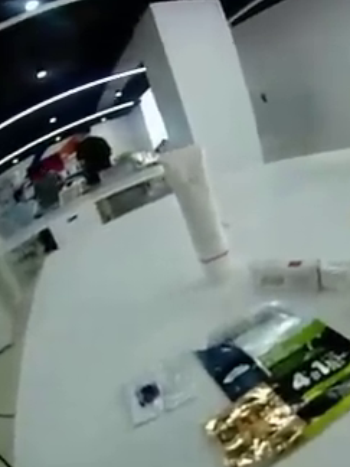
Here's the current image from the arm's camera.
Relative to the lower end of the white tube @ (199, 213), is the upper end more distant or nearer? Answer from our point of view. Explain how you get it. Ends: upper (177, 149); lower (221, 278)
Axis, lower to upper (right, down, forward): x=-0.34, y=-0.90, z=-0.26
Result: Nearer.
